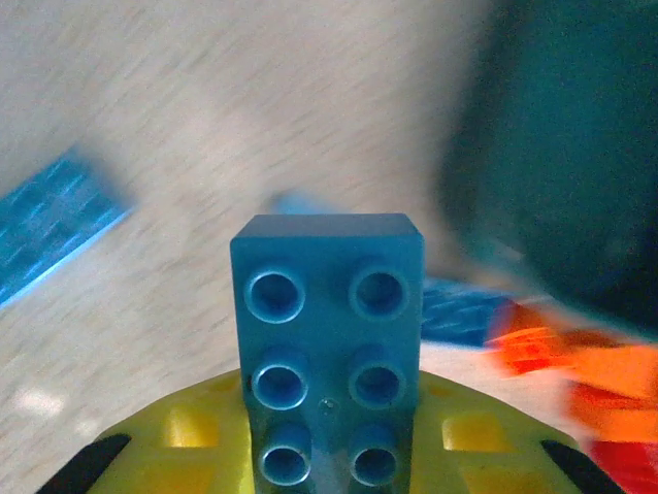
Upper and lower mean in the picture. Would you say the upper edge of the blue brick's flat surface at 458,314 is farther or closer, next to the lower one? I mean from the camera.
Closer.
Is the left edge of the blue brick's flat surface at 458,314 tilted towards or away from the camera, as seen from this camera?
Towards.
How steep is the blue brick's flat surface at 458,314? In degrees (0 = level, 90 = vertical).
1°.
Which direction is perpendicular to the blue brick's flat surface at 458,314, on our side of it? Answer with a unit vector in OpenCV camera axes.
x=0.25, y=0.10, z=-0.96
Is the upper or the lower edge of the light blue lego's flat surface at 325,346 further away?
Lower.
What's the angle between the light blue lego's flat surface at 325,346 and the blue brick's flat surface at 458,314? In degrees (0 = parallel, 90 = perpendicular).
16°.
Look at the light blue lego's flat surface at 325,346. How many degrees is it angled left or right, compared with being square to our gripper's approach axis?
2° right.
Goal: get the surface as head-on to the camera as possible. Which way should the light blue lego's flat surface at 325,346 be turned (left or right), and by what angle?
Turn it 1° left.
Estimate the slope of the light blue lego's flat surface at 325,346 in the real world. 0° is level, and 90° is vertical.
16°.
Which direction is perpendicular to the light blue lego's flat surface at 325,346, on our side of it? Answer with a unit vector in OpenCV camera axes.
x=0.02, y=0.25, z=-0.97
